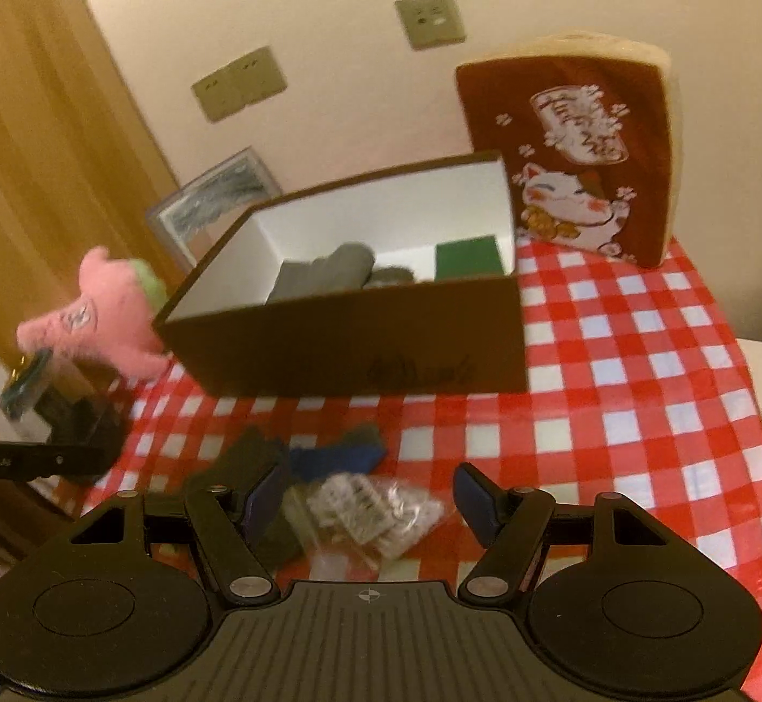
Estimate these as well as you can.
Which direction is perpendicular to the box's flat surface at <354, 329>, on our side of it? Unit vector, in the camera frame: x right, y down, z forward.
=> [-0.20, 0.73, -0.65]
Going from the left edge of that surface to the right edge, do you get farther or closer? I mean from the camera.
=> Closer.
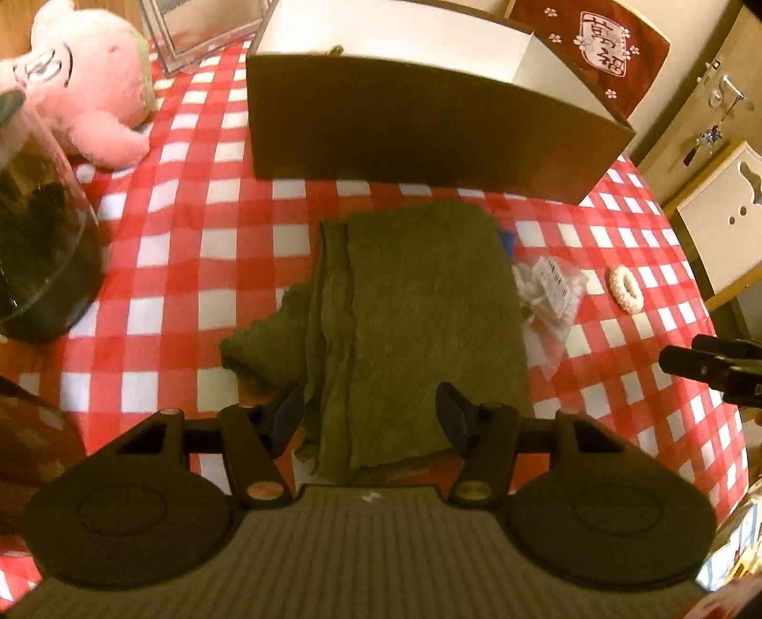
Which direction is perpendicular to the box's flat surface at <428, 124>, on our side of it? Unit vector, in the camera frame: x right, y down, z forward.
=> [0.11, 0.91, -0.40]
